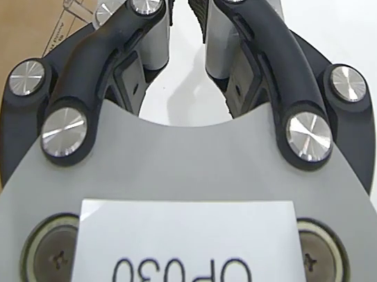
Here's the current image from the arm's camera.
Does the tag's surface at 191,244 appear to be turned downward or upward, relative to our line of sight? Up.
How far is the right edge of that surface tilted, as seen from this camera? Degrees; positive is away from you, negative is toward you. 0
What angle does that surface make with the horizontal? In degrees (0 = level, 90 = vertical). 27°.
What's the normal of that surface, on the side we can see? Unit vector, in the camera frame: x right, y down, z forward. x=-0.01, y=-0.39, z=-0.92
